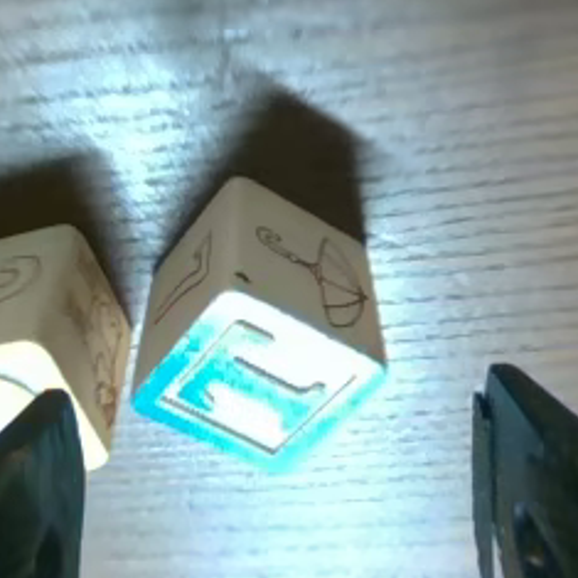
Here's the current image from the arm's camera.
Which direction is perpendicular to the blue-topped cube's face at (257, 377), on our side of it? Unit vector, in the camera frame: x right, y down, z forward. [0.01, 0.63, -0.78]
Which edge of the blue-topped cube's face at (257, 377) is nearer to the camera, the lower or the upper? the upper edge
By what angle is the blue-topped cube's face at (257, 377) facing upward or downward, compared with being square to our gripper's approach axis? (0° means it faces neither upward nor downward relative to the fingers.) 5 degrees downward
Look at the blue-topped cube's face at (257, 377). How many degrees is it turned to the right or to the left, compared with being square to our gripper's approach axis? 0 degrees
